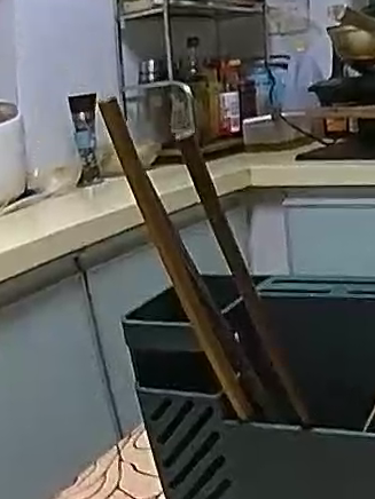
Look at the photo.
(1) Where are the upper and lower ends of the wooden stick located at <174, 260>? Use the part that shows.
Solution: <106, 97> and <252, 419>
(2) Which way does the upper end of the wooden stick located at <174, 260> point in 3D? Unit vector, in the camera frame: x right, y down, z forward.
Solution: x=-0.37, y=-0.81, z=-0.44
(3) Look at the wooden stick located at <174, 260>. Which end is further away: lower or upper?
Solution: the lower end
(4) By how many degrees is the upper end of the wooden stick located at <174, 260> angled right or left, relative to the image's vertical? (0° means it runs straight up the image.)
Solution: 24 degrees left
